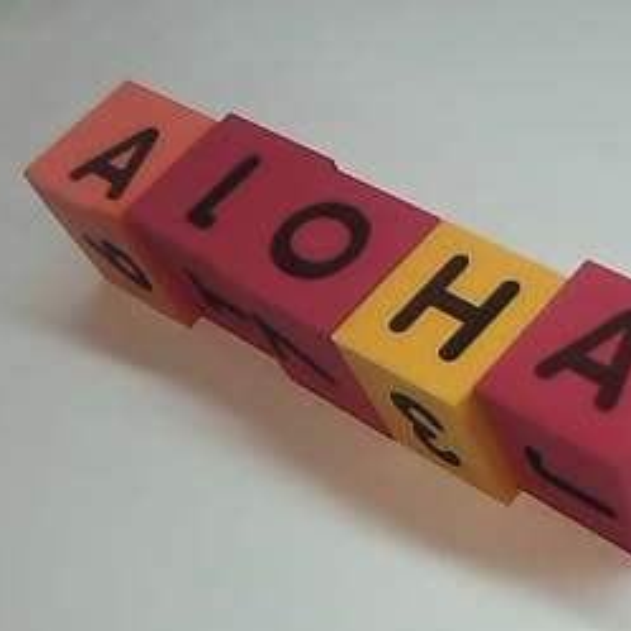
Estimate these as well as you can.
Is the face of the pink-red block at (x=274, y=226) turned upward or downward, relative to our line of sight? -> Up.
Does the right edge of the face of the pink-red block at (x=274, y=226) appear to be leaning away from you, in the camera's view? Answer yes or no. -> No.
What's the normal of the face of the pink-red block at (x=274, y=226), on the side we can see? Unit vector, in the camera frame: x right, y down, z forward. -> [-0.39, -0.64, -0.66]
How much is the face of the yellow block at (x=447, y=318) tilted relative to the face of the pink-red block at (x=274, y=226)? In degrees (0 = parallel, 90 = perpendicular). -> 0 degrees.
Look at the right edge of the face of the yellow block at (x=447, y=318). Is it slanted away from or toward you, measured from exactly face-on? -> Toward.
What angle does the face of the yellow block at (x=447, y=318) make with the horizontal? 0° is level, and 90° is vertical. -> 1 degree.
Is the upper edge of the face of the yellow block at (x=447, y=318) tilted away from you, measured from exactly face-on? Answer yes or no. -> Yes.
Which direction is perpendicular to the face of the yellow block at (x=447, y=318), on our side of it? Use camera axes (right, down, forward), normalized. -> [-0.39, -0.64, -0.66]
